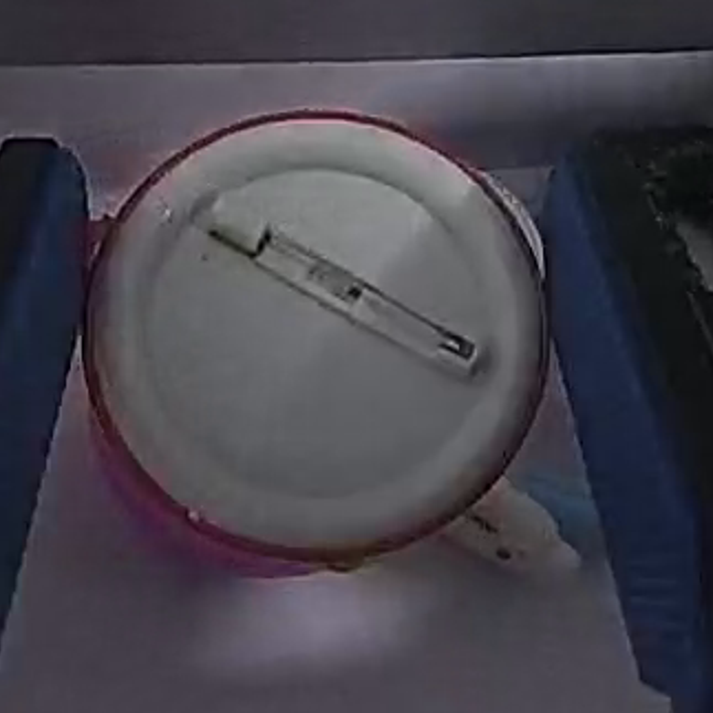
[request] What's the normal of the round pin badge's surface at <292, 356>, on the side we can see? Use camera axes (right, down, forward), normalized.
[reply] (0.12, -0.19, -0.97)
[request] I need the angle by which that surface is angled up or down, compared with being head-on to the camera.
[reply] up by 11°
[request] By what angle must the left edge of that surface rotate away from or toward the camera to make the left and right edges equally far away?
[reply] turn it away from the camera by 5°
